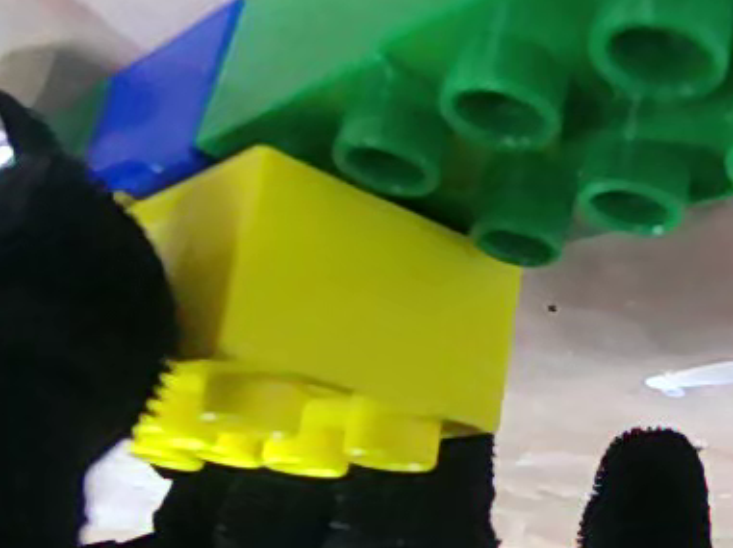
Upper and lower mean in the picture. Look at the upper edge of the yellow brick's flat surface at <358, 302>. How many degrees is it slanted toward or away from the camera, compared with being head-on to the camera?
Away by 4 deg

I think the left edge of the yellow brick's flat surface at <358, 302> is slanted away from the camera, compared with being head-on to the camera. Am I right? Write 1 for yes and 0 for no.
0

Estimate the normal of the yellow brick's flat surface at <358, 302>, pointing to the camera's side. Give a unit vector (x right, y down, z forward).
[0.57, -0.07, -0.82]

